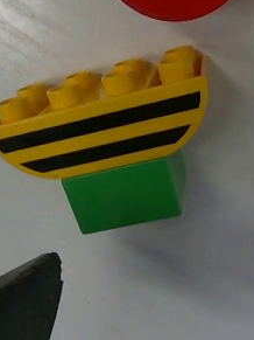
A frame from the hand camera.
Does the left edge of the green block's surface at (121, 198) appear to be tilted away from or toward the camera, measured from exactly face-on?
away
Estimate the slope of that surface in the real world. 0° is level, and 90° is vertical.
3 deg
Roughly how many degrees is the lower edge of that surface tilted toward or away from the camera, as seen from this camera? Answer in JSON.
{"direction": "away", "degrees": 30}
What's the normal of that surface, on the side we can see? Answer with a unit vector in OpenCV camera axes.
x=-0.13, y=0.44, z=-0.89
